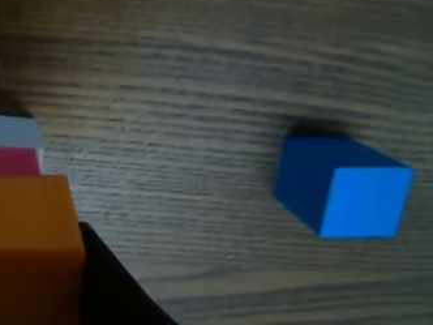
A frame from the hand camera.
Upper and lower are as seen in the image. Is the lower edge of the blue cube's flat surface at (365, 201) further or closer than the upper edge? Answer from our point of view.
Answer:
Further
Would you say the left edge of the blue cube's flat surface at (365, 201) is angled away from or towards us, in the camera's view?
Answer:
Towards us
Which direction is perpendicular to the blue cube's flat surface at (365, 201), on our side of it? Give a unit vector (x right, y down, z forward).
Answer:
(0.41, 0.40, -0.82)
